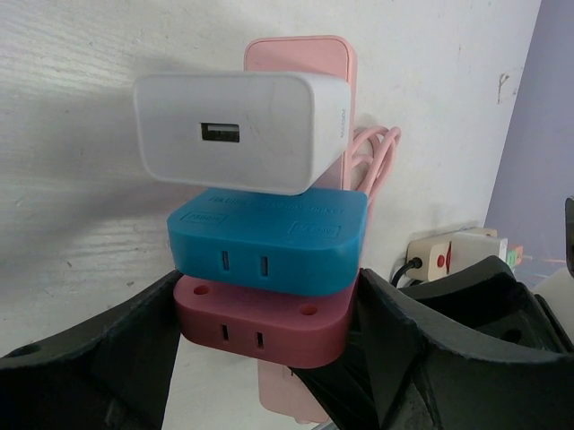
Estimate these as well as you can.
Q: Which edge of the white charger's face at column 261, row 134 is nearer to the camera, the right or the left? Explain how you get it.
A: Normal (right, down, forward): x=-0.20, y=0.38, z=-0.90
Result: Right.
